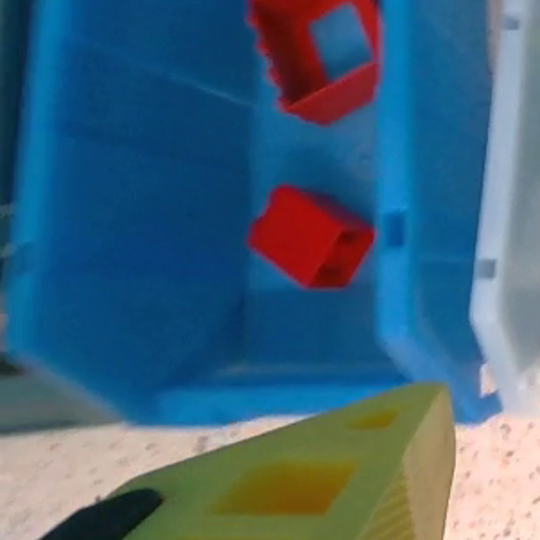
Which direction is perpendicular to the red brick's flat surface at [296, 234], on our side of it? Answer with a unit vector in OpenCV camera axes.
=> x=-0.58, y=-0.03, z=-0.81
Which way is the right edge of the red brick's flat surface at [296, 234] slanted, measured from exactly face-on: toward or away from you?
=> toward me
